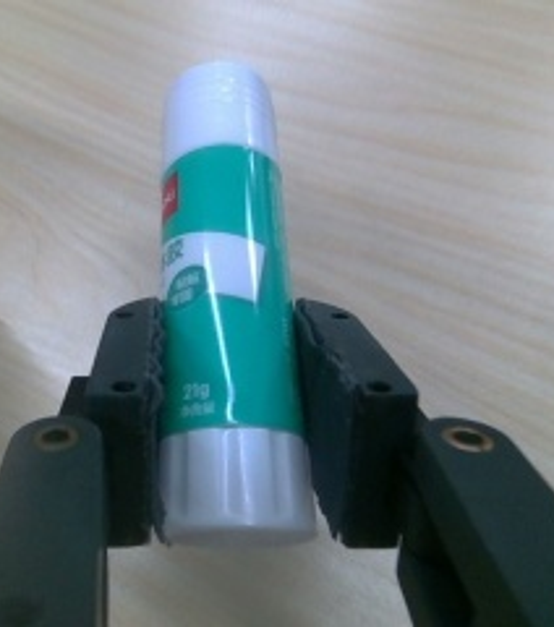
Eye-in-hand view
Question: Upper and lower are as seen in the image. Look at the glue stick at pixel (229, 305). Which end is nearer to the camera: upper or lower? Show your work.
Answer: Ends: upper (213, 63); lower (244, 545)
Axis, lower to upper (right, down, forward): x=-0.09, y=-0.86, z=0.50
Result: the lower end

